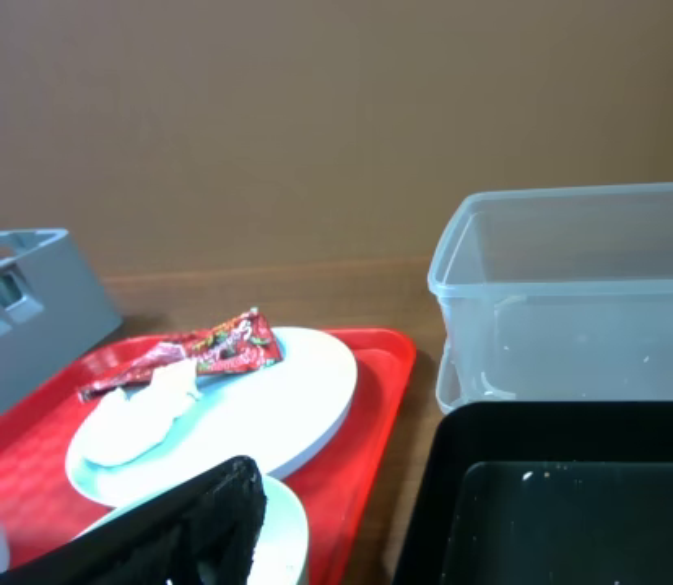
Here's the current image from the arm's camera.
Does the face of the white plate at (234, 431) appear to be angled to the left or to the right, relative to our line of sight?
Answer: left
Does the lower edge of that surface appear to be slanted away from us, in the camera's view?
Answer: no
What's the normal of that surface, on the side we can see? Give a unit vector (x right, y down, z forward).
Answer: x=-0.23, y=-0.87, z=-0.44
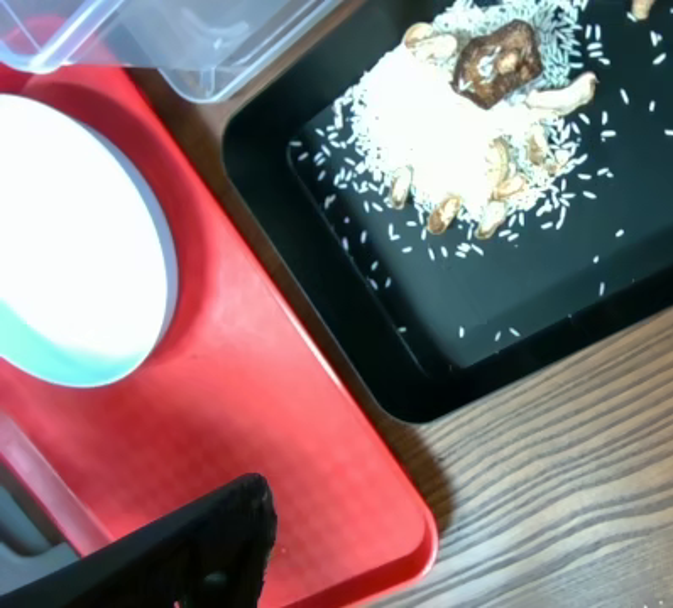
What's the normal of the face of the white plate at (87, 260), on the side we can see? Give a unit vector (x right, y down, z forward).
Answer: x=-0.51, y=0.29, z=-0.81
